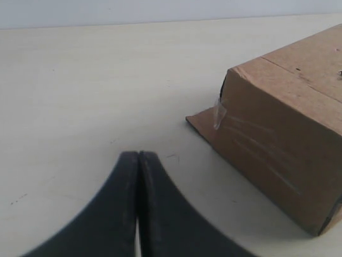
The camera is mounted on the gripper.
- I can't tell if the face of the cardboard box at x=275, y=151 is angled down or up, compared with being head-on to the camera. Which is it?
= down
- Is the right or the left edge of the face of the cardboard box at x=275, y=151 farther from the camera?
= the left edge
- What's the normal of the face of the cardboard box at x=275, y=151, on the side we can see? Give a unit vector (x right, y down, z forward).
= (-0.79, 0.32, -0.52)
